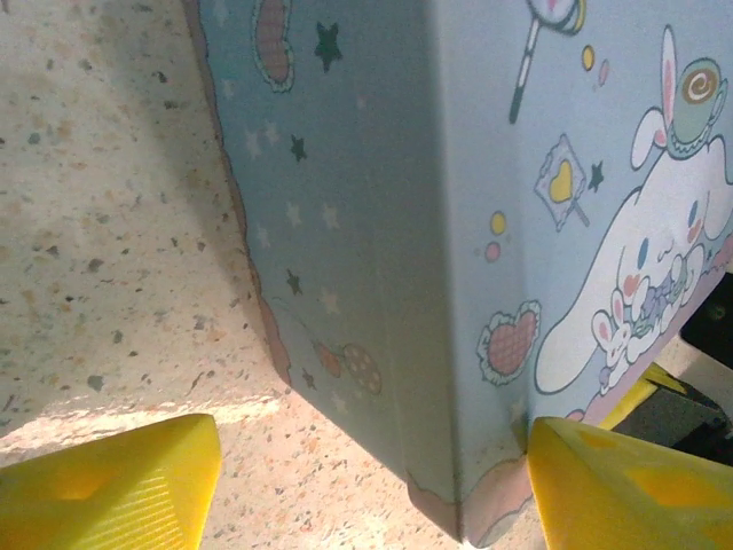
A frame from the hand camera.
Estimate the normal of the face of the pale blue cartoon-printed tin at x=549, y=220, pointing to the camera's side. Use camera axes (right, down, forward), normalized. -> (0.64, 0.25, -0.73)
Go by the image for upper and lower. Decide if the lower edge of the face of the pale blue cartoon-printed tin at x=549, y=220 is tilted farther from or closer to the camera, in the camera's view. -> Farther
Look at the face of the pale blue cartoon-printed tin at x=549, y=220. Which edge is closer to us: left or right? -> Left
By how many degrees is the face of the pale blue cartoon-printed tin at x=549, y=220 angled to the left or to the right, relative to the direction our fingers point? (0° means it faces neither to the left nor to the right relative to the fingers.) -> Right by 41°
